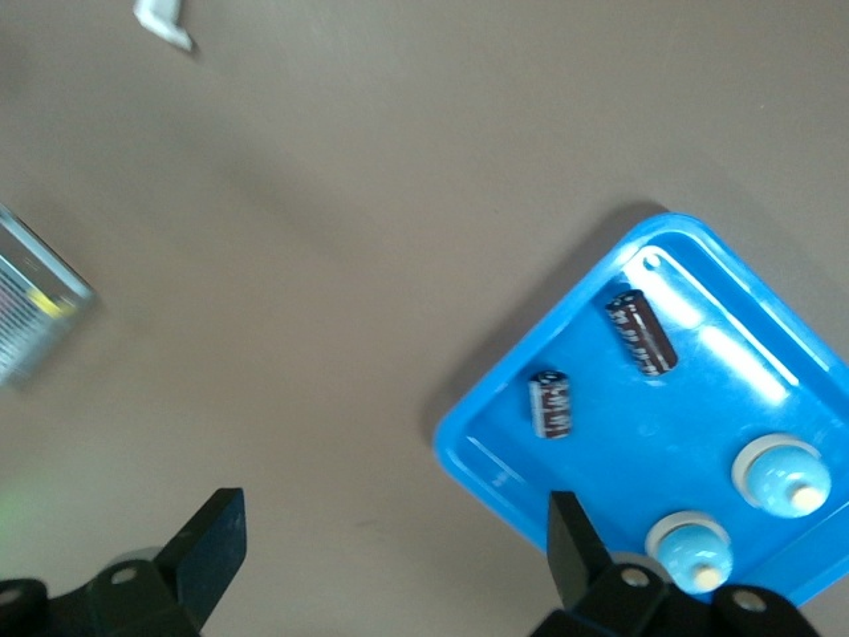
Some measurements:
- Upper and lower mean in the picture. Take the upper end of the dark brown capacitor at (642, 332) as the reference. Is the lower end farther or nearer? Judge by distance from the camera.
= farther
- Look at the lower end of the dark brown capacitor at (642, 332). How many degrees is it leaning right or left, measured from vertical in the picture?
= right by 30°
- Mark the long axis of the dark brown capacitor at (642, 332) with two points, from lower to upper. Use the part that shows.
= (665, 372) and (620, 294)
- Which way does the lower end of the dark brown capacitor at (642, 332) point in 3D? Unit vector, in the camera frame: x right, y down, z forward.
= [0.54, 0.82, 0.16]
